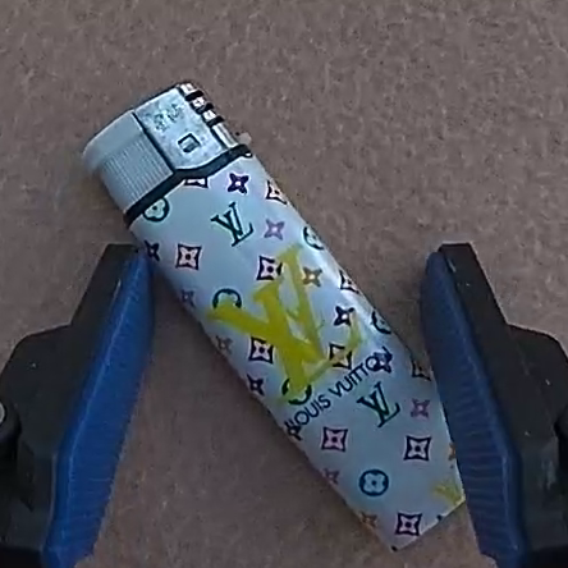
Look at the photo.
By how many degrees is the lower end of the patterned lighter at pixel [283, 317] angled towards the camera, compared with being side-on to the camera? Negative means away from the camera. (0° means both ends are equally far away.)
1

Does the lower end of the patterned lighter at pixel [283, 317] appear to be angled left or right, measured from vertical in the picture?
Right.

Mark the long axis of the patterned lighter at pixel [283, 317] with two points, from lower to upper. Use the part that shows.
[447, 516] and [128, 110]

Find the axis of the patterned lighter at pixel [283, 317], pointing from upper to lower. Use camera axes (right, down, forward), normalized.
(0.61, 0.79, -0.05)

